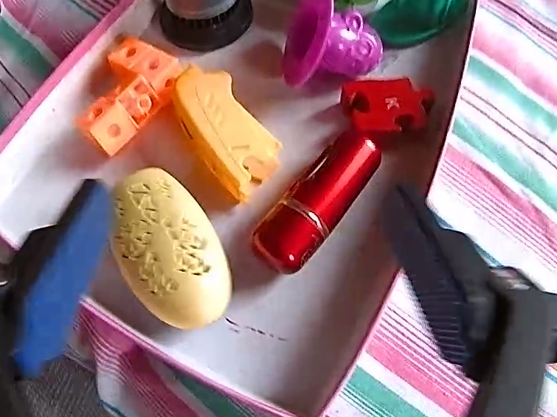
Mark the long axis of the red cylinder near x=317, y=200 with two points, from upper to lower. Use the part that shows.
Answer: x=366, y=135 and x=266, y=263
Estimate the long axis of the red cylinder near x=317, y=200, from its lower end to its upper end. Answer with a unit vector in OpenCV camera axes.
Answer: [0.59, -0.71, 0.37]
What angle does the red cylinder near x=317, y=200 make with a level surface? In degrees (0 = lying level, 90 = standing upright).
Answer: 5 degrees
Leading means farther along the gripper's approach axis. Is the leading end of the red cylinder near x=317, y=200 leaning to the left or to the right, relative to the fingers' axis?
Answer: right
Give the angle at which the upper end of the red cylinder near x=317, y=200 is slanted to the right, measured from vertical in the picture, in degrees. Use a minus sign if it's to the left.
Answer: 38
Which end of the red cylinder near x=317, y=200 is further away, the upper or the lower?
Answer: upper
